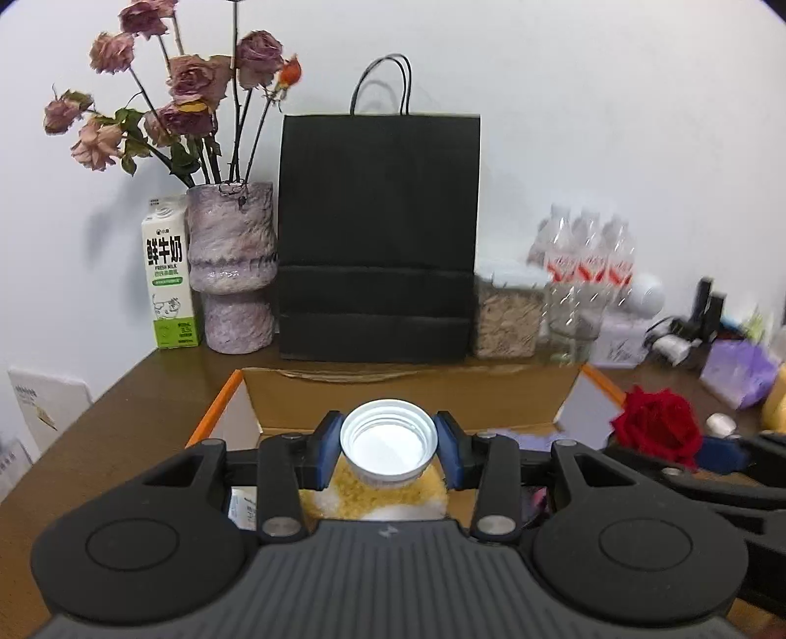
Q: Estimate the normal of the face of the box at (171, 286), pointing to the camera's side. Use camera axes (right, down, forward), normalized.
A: x=0.28, y=0.30, z=-0.91
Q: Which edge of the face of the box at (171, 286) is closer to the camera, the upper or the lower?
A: Upper.
